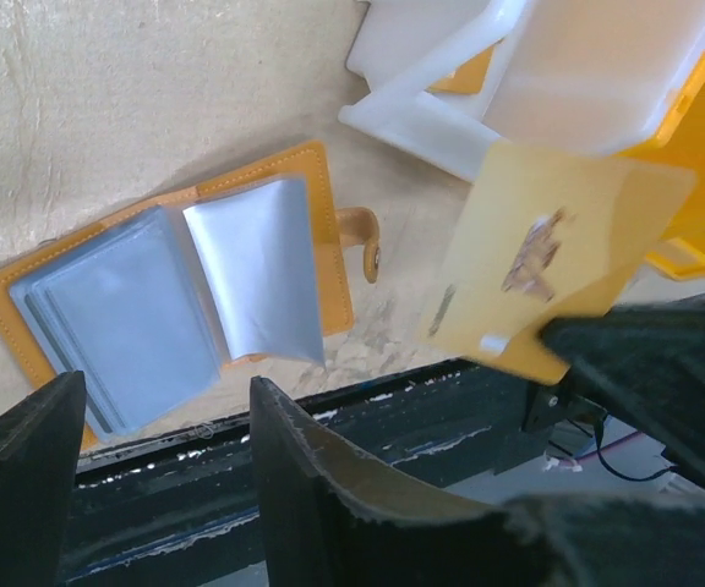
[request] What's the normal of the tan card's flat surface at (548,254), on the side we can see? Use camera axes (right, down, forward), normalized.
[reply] [-0.16, 0.49, -0.86]
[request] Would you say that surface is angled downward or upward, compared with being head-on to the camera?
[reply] Down.
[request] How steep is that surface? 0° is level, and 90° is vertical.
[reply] 48 deg.
